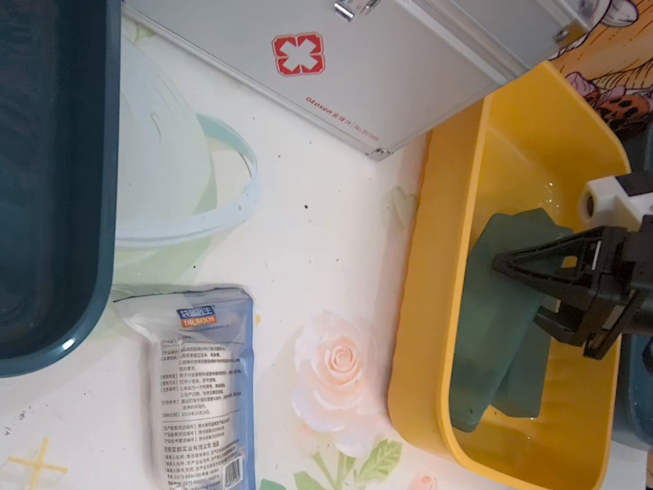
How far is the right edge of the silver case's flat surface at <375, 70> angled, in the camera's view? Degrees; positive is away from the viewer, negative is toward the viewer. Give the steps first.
Normal (right, down, forward): x=-0.10, y=0.91, z=-0.40
Result: -4
